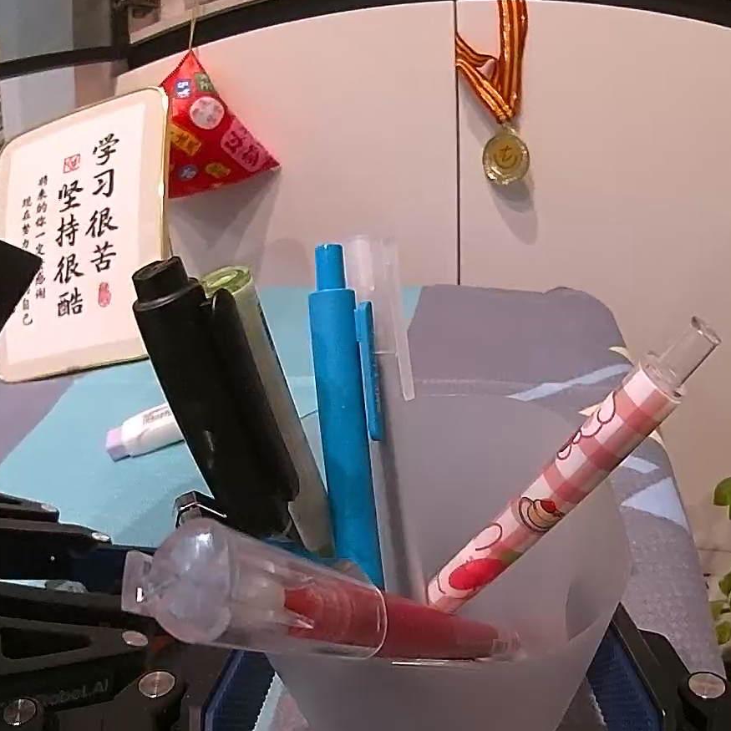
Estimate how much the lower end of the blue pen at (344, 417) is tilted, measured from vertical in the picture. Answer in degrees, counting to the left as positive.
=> -5
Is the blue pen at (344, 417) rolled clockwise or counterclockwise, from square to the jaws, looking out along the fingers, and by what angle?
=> CCW by 5°
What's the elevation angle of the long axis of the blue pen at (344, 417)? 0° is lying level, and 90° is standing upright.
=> 56°
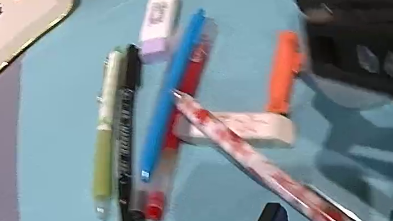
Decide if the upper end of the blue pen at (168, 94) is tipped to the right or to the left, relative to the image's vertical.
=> right
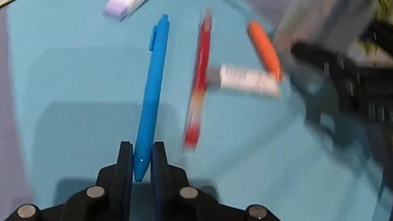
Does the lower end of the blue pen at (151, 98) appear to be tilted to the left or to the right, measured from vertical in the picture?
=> left
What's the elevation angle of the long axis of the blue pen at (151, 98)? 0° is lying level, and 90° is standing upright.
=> 1°
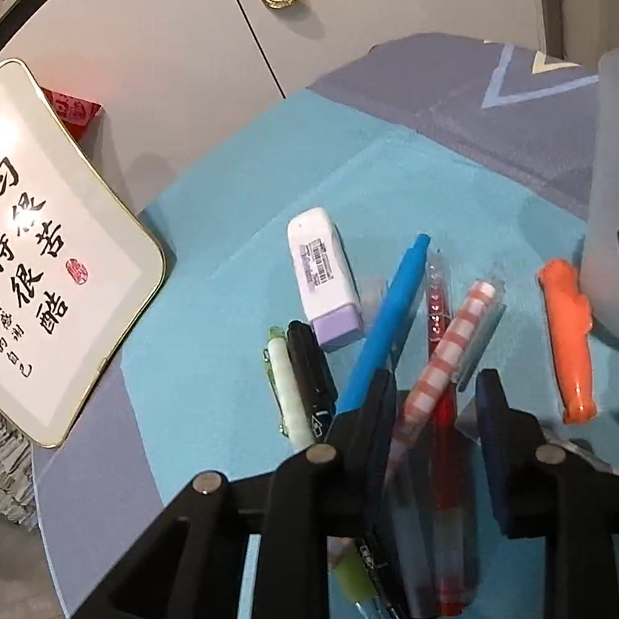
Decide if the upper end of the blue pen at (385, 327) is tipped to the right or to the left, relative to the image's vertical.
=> right
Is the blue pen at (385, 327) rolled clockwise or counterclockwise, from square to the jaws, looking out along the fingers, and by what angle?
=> CW by 27°
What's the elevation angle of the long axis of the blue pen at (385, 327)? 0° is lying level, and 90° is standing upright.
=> 2°
